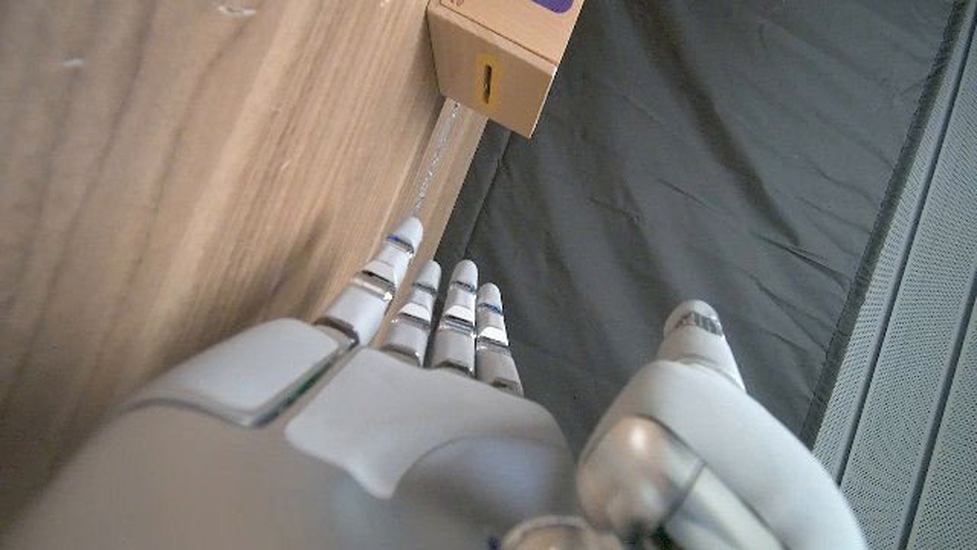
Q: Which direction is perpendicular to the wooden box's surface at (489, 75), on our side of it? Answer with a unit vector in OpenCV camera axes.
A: x=-0.38, y=0.92, z=-0.10
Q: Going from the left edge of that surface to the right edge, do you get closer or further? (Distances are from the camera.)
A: closer
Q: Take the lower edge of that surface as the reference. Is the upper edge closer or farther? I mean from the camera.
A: closer
